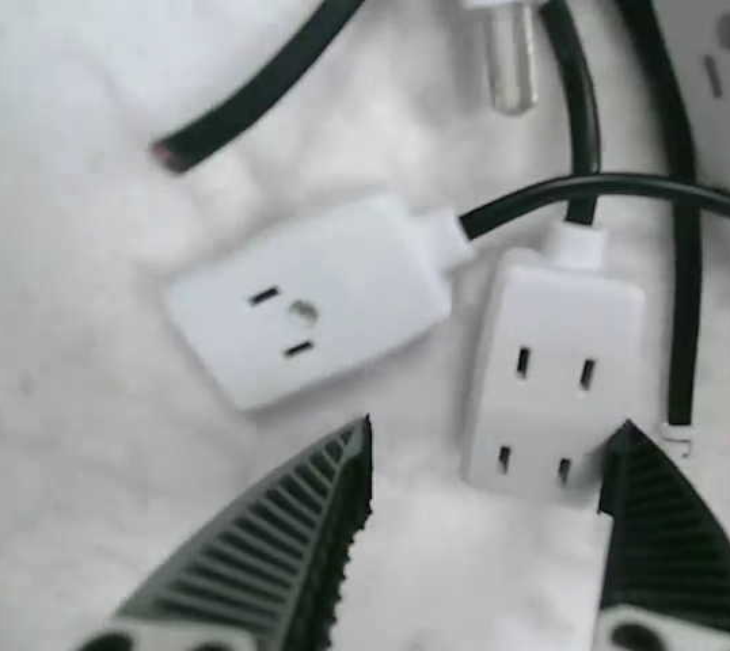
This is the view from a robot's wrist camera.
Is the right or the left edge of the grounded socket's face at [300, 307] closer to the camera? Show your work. Normal (right, down, forward): (-0.08, 0.34, -0.94)
Result: Right
